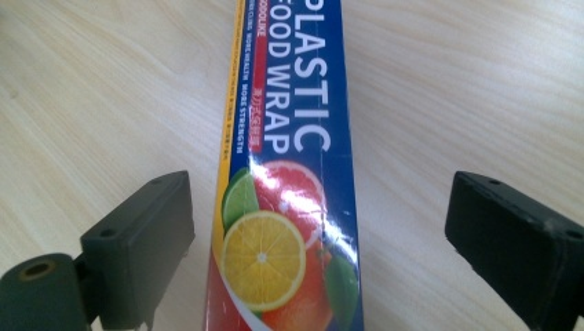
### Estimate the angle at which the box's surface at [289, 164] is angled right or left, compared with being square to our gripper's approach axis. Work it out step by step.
Normal (right, down, forward): [-0.05, -0.35, -0.94]
Fingers: [-0.01, -0.31, 0.95]
Result: 5° left

